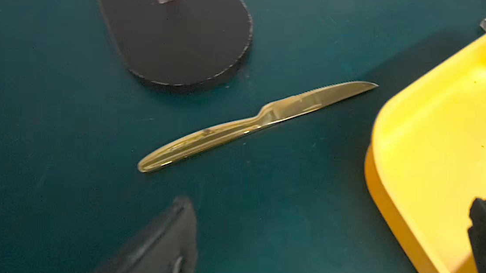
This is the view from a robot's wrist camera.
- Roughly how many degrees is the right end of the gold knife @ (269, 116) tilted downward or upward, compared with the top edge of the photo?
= 20 degrees up
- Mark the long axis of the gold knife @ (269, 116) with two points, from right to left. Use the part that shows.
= (375, 78) and (137, 163)
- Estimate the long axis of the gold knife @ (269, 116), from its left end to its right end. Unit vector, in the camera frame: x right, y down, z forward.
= [0.95, -0.30, 0.05]
